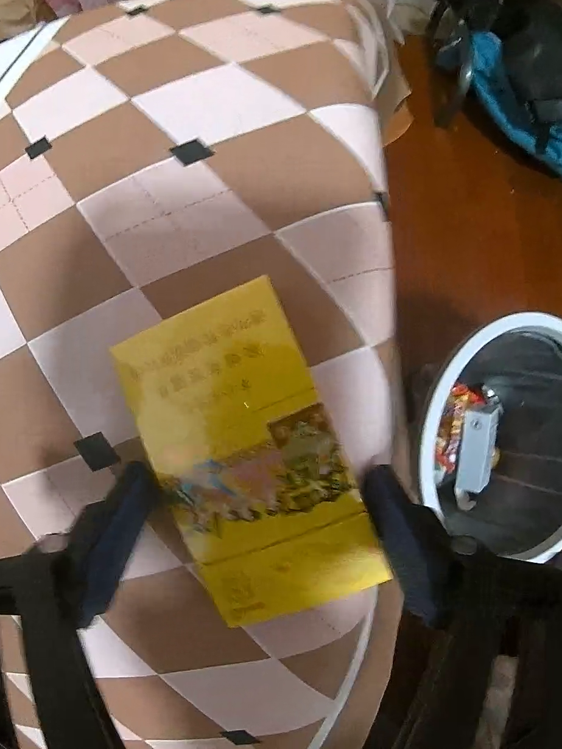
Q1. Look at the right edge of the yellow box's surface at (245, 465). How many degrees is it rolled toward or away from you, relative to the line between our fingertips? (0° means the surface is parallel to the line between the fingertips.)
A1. 6 degrees toward

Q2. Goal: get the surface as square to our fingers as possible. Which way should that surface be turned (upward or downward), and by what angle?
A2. turn it 16 degrees down

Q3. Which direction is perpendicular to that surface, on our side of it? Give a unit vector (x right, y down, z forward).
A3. [-0.03, -0.01, -1.00]

